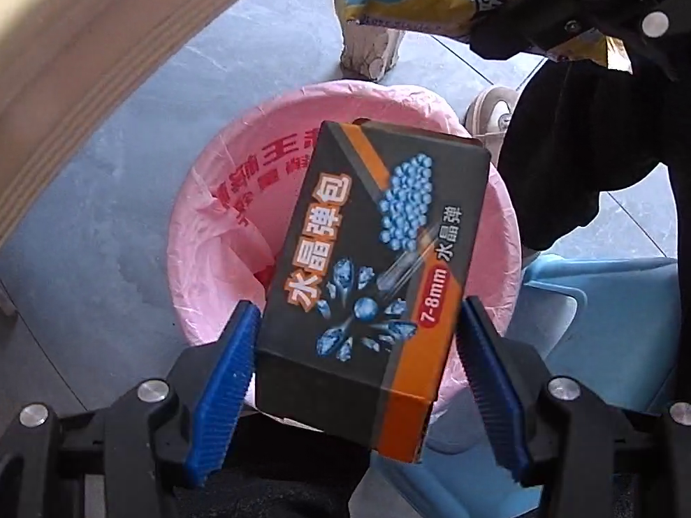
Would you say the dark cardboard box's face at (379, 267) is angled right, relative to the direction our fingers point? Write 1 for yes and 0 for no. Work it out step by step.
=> Normal (right, down, forward): (-0.23, -0.19, -0.95)
Fingers: (0.03, -0.39, 0.92)
Result: 0
